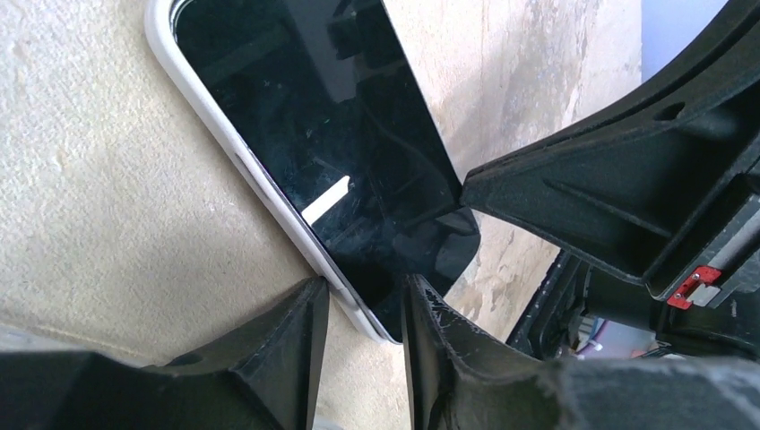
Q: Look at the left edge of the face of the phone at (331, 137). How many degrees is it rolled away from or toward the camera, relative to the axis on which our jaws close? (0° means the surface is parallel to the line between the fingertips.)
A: Toward by 43°.
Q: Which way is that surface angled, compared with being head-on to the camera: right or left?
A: Right.
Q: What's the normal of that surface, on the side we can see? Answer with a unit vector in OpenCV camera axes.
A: (0.67, 0.13, -0.73)
